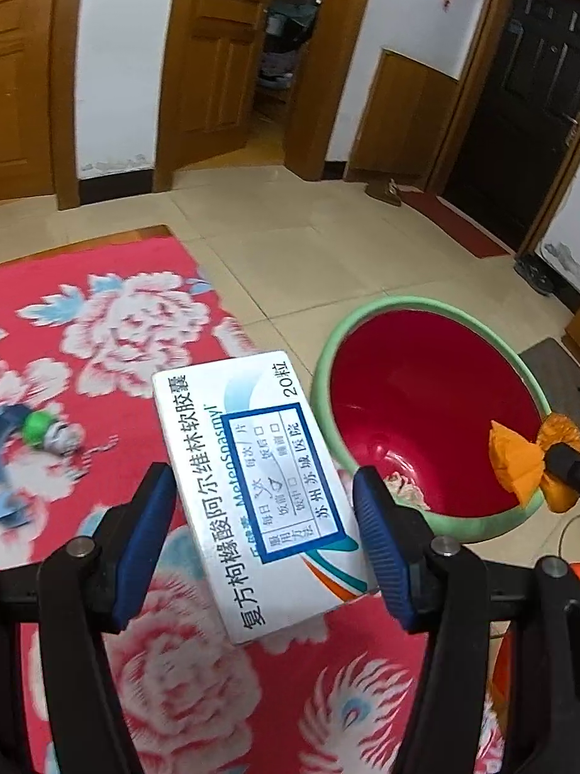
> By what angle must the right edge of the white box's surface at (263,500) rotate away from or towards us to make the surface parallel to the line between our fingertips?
Turn it towards us by 13 deg
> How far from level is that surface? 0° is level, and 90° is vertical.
11 deg
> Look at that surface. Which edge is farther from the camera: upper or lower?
Upper
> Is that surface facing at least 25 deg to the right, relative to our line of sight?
No
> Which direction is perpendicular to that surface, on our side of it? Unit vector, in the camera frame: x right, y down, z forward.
x=0.28, y=-0.47, z=-0.84
